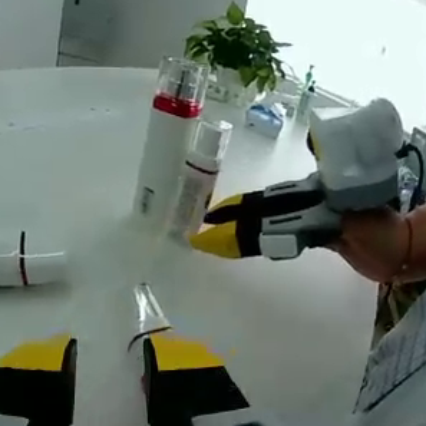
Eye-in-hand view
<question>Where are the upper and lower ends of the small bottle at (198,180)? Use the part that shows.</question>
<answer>(213,117) and (179,242)</answer>
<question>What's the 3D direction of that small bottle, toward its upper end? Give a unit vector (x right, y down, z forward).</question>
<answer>(0.29, -0.84, -0.45)</answer>
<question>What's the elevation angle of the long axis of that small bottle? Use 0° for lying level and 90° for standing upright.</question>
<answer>87 degrees</answer>
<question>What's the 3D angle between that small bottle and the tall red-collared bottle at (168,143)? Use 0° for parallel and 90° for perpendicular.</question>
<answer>4 degrees</answer>
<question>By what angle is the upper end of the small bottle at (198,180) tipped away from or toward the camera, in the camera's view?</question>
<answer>toward the camera by 23 degrees</answer>
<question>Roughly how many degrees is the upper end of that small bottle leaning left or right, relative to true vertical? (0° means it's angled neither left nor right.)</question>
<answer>left by 2 degrees</answer>
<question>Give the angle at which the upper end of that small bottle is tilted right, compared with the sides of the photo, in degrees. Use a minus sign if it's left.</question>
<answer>15</answer>
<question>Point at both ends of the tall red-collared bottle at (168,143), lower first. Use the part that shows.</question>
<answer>(144,224) and (188,61)</answer>
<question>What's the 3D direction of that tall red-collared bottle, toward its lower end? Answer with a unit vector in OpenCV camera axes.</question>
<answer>(-0.34, 0.84, 0.42)</answer>
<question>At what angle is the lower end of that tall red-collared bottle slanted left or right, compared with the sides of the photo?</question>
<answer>left by 15 degrees</answer>
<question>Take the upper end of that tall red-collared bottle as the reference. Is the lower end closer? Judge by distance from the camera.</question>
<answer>nope</answer>
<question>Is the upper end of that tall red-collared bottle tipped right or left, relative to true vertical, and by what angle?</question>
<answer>right by 2 degrees</answer>
